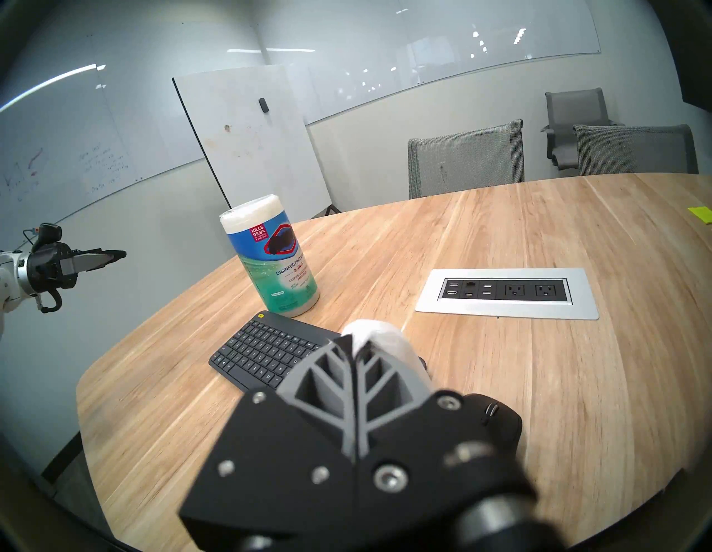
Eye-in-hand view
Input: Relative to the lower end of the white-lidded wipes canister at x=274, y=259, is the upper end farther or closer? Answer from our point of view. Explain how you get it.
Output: Ends: upper x=246, y=201; lower x=301, y=313
Axis, lower to upper (right, down, forward): [-0.30, -0.83, -0.46]
Result: closer
